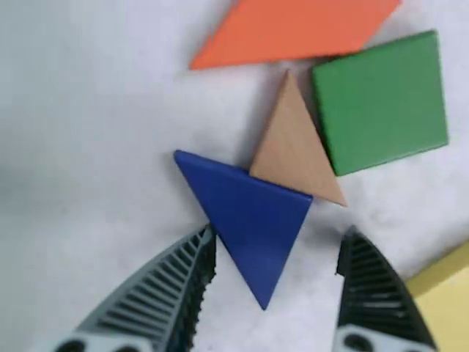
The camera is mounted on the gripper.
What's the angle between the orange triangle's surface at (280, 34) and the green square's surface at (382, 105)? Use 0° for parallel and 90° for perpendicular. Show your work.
Normal (right, down, forward): (-0.01, 0.43, -0.90)
Other normal: (-0.02, 0.39, -0.92)
Result: 2°
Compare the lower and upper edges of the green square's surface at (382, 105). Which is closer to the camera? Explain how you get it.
Normal (right, down, forward): (-0.02, 0.39, -0.92)
Result: upper
